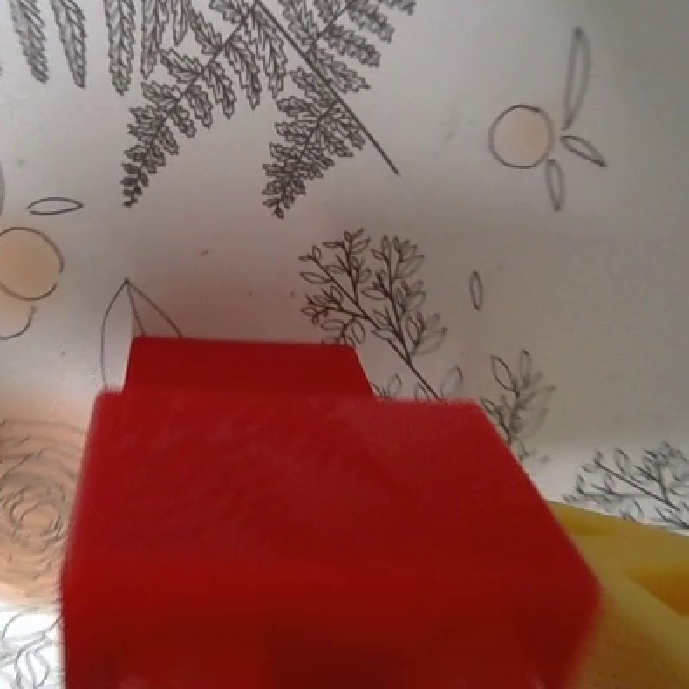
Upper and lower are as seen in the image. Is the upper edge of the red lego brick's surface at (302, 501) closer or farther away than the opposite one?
Farther away
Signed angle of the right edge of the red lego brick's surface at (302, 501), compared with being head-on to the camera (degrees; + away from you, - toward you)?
8
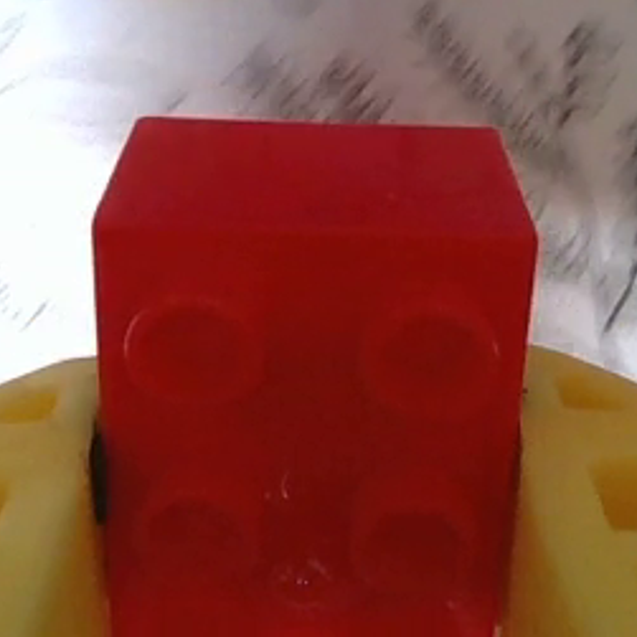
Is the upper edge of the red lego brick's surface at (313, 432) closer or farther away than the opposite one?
Closer
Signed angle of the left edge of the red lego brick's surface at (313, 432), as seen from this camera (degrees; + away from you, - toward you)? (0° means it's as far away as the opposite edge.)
1
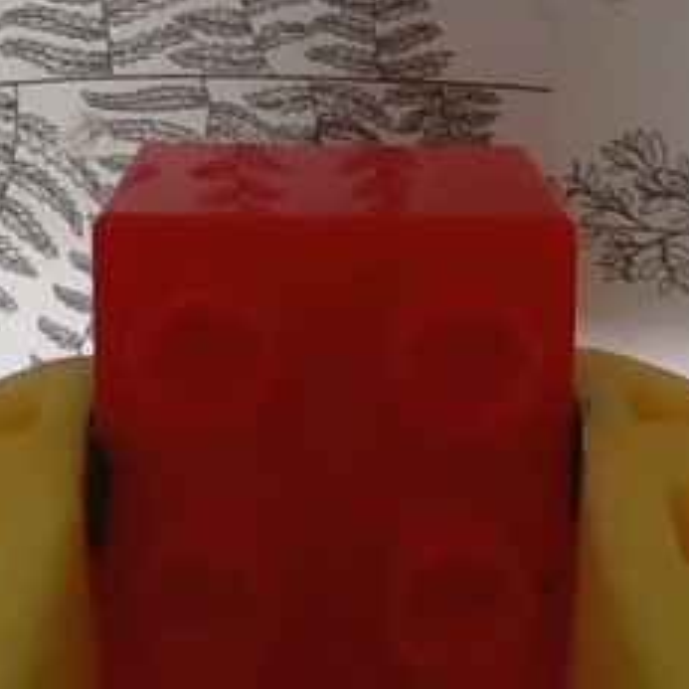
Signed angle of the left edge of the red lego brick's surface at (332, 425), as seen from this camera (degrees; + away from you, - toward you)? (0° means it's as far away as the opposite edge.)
0
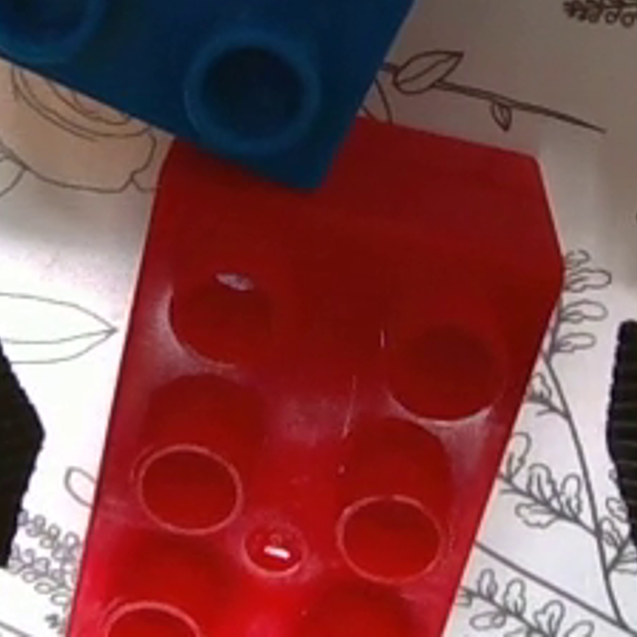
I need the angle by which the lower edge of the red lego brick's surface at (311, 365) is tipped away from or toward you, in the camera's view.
38° away from me
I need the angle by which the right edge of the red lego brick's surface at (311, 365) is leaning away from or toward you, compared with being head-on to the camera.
6° toward me
